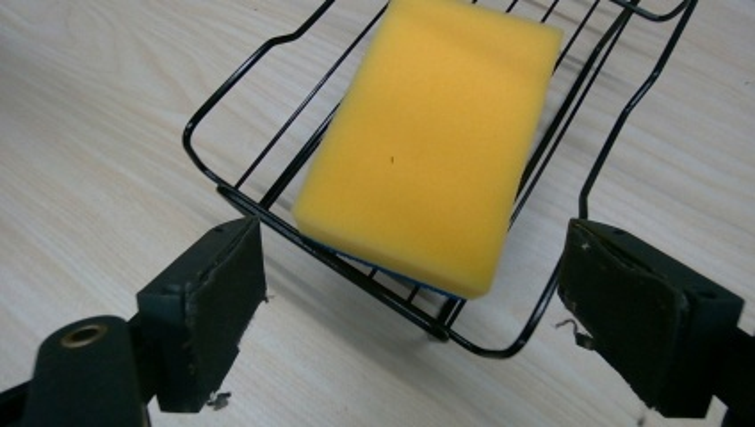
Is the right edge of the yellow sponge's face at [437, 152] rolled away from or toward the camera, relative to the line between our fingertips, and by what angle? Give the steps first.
Normal (right, down, forward): (-0.01, -0.31, -0.95)
Line between the fingertips: (1.00, 0.01, 0.01)
Result: Toward by 1°
